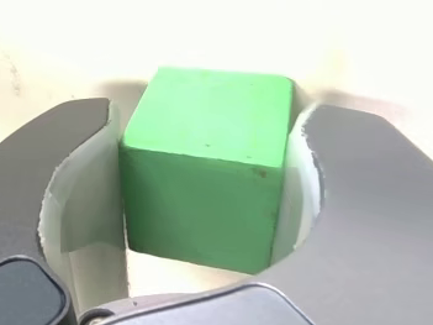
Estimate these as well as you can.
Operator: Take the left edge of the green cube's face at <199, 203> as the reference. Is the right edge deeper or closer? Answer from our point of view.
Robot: closer
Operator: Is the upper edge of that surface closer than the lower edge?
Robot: yes
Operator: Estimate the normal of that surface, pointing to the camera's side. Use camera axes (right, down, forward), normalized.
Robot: x=-0.16, y=0.51, z=-0.85
